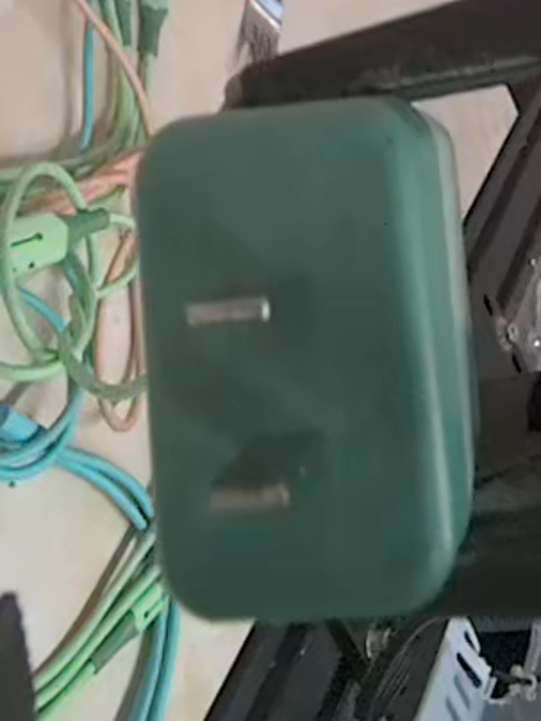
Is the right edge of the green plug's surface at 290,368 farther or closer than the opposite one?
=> Closer
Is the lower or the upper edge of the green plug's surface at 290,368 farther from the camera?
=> The lower edge
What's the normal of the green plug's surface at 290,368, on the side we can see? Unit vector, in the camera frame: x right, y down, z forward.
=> [-0.30, 0.19, -0.93]
